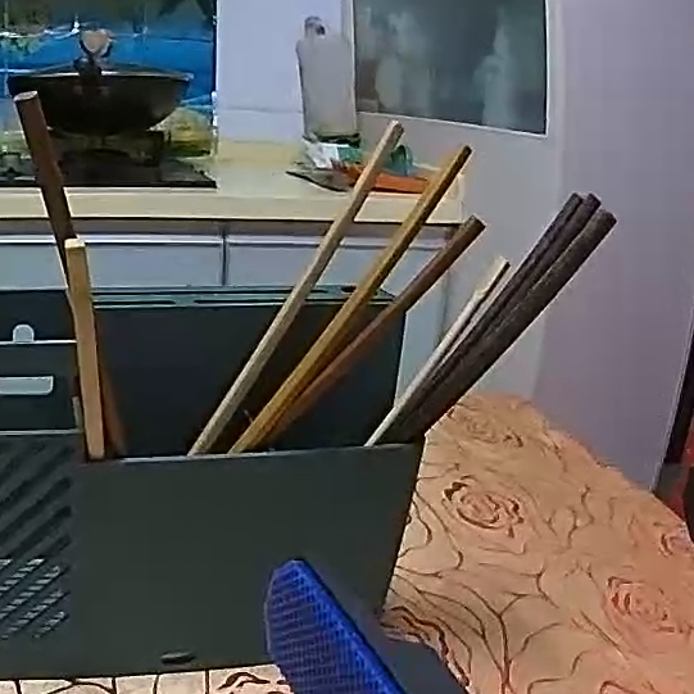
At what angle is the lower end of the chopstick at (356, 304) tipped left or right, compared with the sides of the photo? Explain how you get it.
Ends: lower (236, 457); upper (465, 144)
Result: Left by 36 deg.

